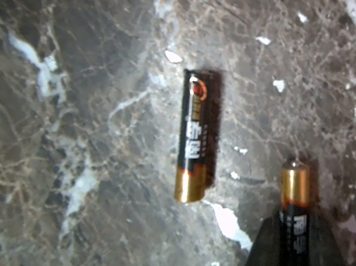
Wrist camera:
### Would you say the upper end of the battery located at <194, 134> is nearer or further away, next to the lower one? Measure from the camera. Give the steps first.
Ends: upper <198, 70>; lower <190, 202>
Axis, lower to upper (right, down, forward): x=0.03, y=-0.97, z=-0.23
Result: nearer

